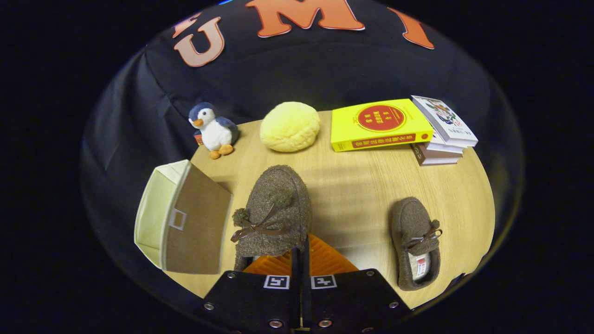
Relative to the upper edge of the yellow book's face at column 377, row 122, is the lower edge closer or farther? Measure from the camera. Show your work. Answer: Normal (right, down, forward): [-0.46, -0.55, -0.70]
Result: Closer.
